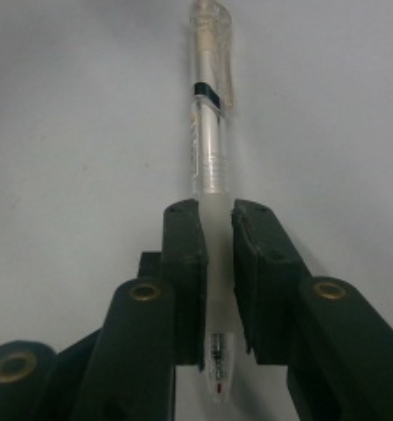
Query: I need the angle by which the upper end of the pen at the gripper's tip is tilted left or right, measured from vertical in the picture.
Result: 3° left
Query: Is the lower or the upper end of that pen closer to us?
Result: The lower end
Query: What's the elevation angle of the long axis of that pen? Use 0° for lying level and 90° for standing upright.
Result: 2°
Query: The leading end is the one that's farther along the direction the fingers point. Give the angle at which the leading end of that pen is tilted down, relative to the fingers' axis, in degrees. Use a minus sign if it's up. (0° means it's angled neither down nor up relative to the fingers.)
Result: -51
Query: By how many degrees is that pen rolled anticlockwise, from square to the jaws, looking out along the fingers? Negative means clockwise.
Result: 1
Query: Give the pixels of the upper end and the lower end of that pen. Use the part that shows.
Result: <206, 0> and <225, 402>
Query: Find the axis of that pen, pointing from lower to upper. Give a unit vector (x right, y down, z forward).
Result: (-0.02, -0.93, 0.36)
